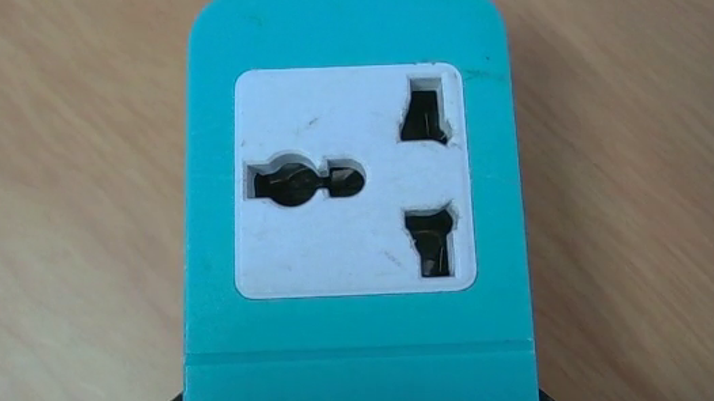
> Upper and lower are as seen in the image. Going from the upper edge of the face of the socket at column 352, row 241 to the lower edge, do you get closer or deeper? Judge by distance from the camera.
closer
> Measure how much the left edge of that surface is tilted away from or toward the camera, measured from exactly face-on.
2° away
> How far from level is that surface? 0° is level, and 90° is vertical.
6°
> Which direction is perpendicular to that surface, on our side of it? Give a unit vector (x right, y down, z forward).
[-0.02, -0.26, -0.97]
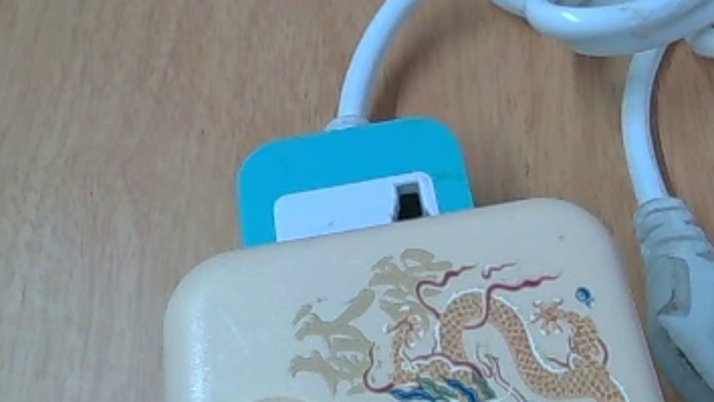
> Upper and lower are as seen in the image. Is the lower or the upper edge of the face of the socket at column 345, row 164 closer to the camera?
lower
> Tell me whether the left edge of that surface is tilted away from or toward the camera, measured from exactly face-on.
away
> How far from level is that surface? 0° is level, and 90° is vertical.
4°
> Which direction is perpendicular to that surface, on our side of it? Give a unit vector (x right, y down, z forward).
[-0.17, -0.48, -0.86]
